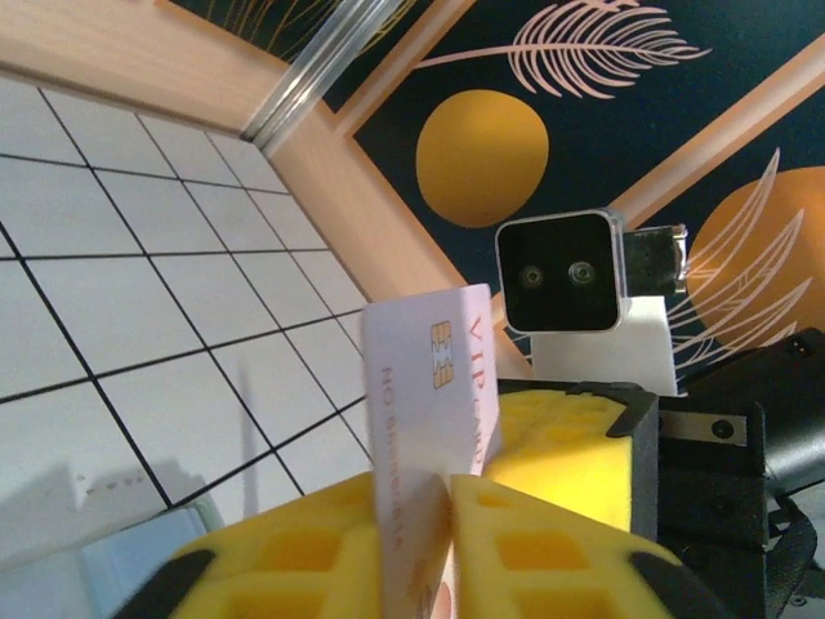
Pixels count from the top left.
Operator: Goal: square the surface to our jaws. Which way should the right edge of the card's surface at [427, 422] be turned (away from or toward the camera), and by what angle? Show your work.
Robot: Normal (right, down, forward): [0.89, -0.02, -0.46]
Line between the fingertips: [1.00, 0.00, 0.00]
Result: turn it toward the camera by 63°
